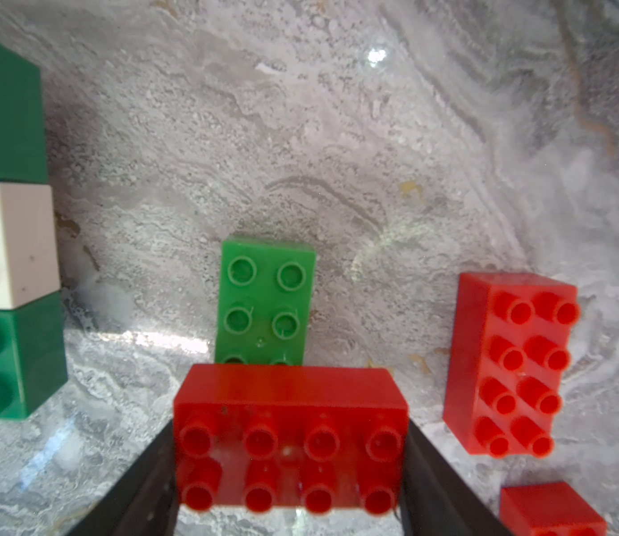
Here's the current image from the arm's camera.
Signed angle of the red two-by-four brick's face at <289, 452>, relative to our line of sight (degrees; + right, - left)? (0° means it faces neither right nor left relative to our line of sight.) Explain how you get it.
Normal (right, down, forward): [0.07, 0.17, -0.98]
Result: 0

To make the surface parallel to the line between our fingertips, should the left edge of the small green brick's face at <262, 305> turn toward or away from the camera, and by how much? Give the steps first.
Normal (right, down, forward): [0.12, 0.20, -0.97]
Line between the fingertips: [1.00, 0.01, 0.07]
Result: Turn it away from the camera by 3°.

